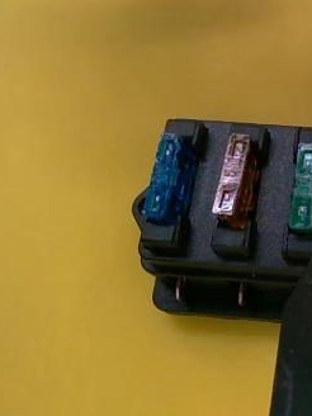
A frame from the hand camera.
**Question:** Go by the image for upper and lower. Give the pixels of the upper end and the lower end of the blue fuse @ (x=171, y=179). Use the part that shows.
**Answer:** (x=179, y=134) and (x=163, y=224)

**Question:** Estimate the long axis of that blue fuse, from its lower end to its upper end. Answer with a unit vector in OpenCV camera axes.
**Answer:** (0.15, -0.93, 0.34)

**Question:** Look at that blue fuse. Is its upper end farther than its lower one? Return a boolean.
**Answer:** true

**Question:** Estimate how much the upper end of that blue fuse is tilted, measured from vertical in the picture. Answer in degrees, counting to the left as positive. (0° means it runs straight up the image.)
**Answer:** -10

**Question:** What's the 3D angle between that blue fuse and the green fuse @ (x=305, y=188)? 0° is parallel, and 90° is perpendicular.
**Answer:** 5°

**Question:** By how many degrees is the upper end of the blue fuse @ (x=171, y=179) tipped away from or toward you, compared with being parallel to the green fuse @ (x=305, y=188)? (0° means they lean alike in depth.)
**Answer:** 5° away

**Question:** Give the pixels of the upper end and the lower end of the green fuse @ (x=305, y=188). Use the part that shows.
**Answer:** (x=310, y=143) and (x=300, y=233)

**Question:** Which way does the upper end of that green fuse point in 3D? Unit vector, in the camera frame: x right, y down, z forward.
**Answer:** (0.18, -0.95, 0.26)

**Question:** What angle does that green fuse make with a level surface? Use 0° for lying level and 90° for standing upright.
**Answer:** 2°

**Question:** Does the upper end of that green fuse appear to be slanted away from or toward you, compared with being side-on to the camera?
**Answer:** away

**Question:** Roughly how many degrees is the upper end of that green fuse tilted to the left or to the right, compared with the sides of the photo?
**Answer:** 6° right

